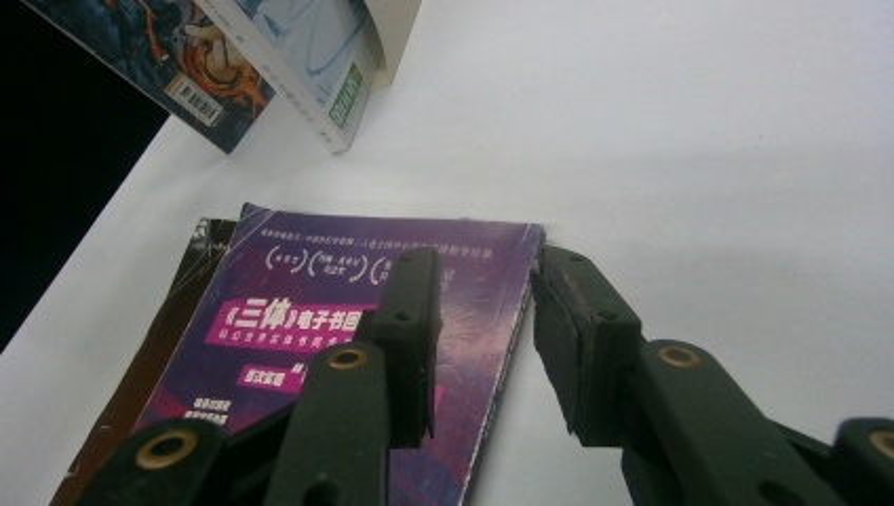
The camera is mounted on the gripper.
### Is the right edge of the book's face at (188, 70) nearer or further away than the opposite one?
further away

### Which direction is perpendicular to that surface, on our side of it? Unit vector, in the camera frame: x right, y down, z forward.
(0.72, 0.22, -0.66)

